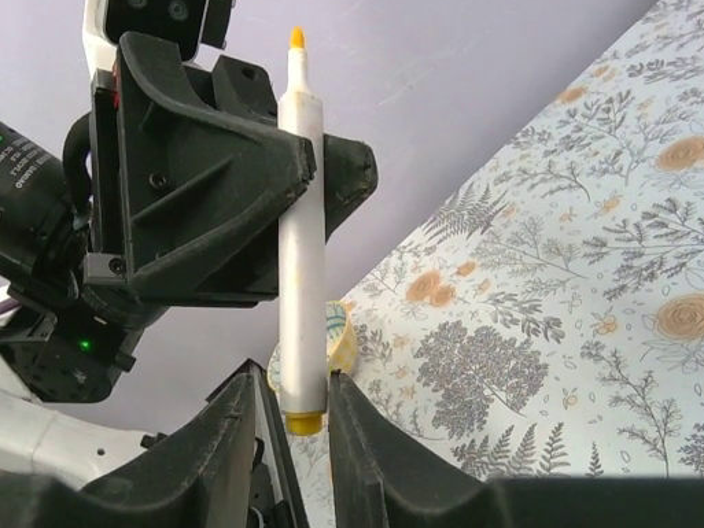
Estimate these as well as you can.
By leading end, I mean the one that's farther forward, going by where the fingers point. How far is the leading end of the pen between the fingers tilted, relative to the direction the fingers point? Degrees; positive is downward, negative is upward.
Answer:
-39
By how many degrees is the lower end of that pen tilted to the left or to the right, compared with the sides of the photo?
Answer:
0°
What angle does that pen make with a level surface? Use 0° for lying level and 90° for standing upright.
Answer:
37°
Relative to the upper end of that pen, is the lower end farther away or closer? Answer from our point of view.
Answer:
closer
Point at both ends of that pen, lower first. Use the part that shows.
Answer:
(303, 435) and (306, 27)
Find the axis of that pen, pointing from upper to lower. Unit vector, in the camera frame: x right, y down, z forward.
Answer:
x=0.00, y=0.99, z=-0.11
